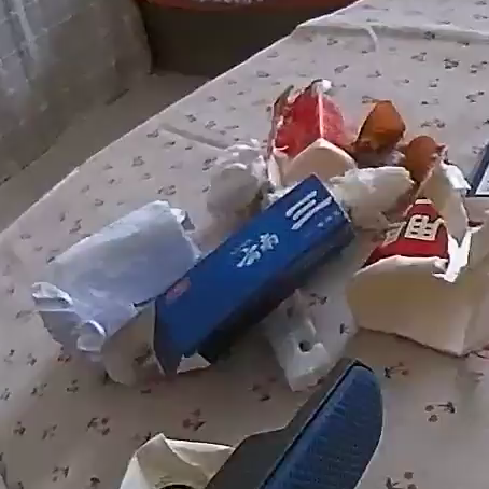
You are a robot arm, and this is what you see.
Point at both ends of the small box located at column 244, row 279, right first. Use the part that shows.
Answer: column 337, row 200 and column 155, row 361
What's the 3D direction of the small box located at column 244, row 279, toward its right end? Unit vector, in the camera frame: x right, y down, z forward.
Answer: [0.78, -0.62, 0.01]
